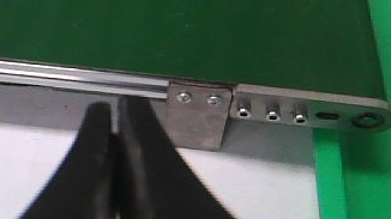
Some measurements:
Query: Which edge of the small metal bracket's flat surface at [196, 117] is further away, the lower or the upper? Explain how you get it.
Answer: Normal (right, down, forward): x=-0.06, y=0.87, z=-0.48
Result: the lower edge
